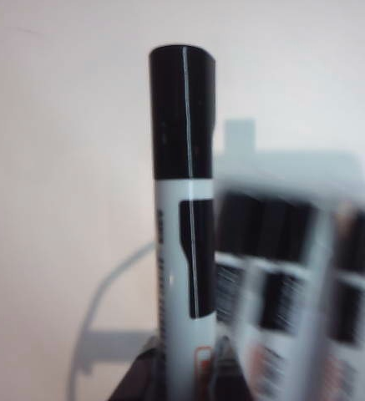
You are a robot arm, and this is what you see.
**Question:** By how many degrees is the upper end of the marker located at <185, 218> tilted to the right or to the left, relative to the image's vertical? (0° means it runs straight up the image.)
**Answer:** Left by 2°.

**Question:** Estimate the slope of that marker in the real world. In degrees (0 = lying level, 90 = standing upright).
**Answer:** 5°.

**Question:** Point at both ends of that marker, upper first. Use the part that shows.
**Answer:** <179, 45> and <190, 399>

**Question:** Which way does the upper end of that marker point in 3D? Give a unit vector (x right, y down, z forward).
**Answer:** x=-0.03, y=-1.00, z=0.02

